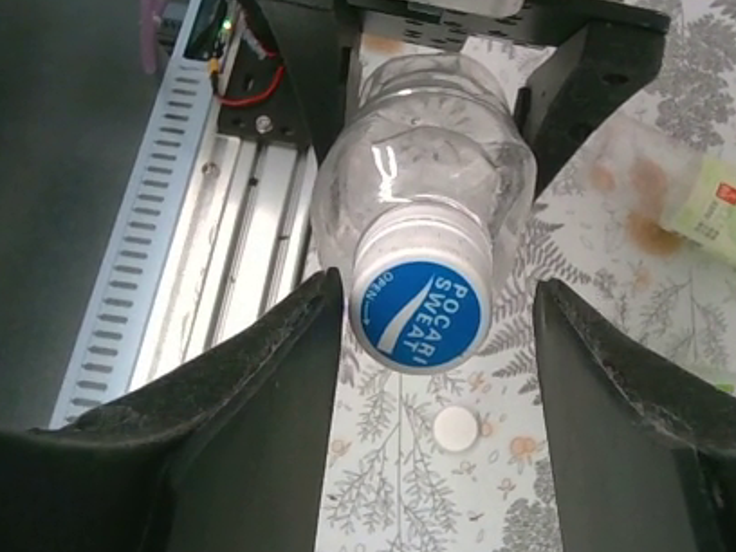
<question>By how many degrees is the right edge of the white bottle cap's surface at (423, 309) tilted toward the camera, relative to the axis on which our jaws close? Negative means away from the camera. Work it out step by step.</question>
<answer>Normal (right, down, forward): [-0.10, 0.48, -0.87]
Line between the fingertips: [0.99, 0.01, -0.11]
Result: 0</answer>
